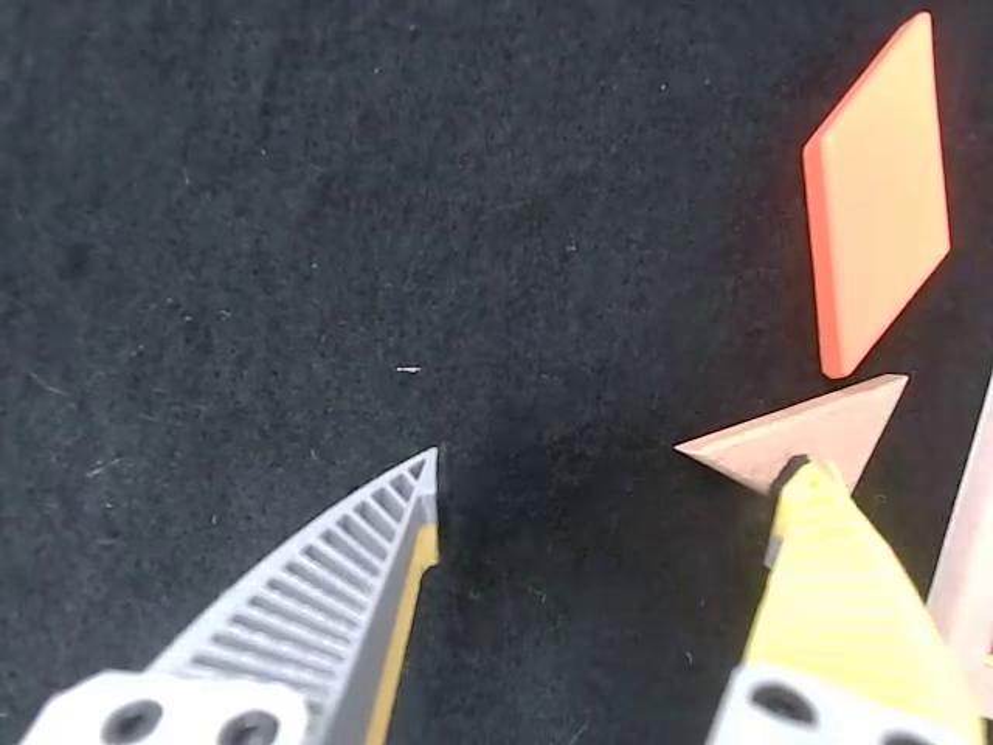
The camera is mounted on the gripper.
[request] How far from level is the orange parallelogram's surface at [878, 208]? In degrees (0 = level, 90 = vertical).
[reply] 7 deg.
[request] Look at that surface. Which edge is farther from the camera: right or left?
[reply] Right.
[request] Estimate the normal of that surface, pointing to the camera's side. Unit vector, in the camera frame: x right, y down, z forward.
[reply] [0.19, 0.06, -0.98]
